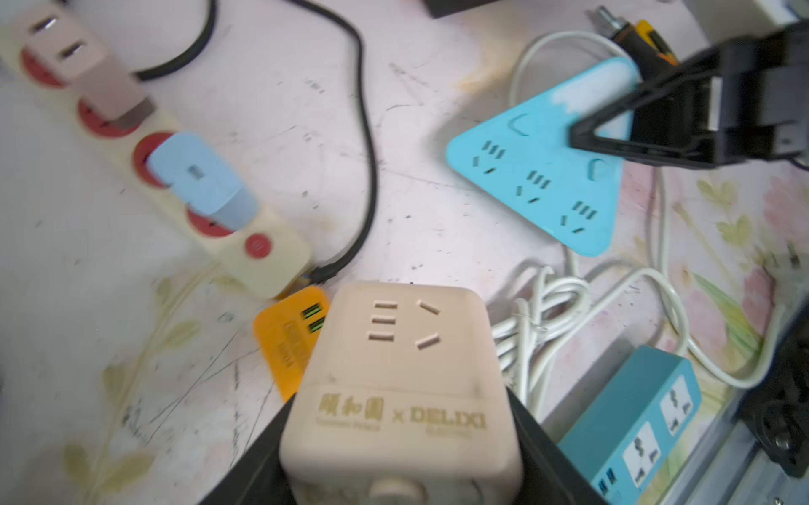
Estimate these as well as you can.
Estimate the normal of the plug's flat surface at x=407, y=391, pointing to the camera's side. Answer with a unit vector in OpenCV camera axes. (0.04, -0.80, -0.59)
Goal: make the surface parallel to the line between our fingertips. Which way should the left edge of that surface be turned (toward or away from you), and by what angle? turn it away from me by 2°
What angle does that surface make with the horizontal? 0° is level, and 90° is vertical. 43°
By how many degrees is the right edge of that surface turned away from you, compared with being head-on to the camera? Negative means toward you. 3
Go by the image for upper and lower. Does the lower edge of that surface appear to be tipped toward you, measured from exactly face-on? yep
